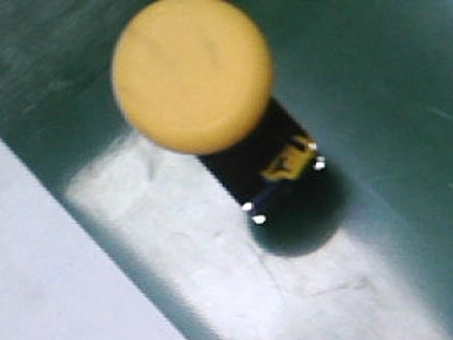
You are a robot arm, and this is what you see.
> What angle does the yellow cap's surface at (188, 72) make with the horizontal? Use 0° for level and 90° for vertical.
5 deg.
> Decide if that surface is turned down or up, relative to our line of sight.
Up.
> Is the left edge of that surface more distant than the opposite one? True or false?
True.
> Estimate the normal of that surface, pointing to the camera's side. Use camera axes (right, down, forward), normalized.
(-0.23, -0.20, -0.95)
